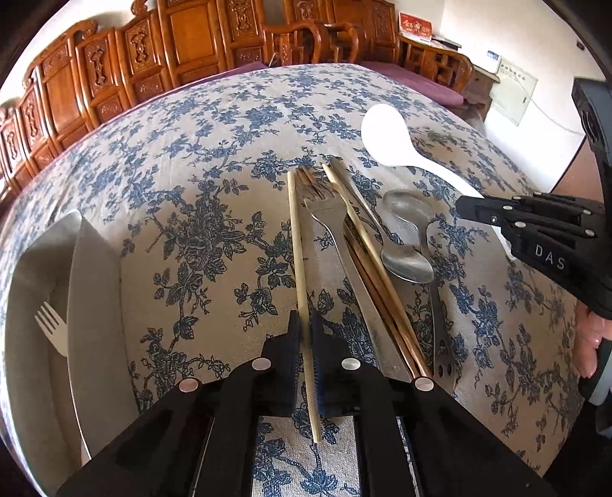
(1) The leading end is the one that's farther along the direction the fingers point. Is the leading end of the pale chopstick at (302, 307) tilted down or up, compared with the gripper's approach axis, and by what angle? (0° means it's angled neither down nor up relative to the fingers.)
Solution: Up by 45°
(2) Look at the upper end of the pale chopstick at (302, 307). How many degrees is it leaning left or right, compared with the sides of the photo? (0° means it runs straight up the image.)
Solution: Left by 5°
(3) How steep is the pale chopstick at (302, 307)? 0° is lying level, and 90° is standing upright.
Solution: 1°
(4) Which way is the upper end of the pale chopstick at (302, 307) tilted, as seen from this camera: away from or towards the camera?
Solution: Away
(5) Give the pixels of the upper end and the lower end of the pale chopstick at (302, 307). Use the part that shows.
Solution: (290, 170) and (316, 443)
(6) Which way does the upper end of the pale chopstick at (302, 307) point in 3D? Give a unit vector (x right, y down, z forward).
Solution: [-0.09, -0.84, 0.54]
